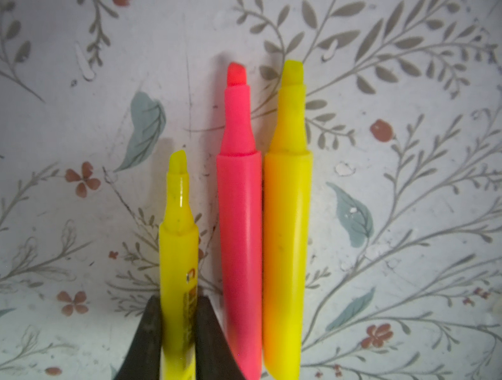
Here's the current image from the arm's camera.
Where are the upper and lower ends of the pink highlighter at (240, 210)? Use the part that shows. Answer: (234, 63) and (246, 379)
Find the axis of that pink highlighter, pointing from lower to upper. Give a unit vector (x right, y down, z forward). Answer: [-0.03, -0.95, -0.30]
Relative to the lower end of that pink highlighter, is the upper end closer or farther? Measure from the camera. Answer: closer
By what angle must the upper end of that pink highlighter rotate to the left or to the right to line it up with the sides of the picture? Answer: turn it right by 2°
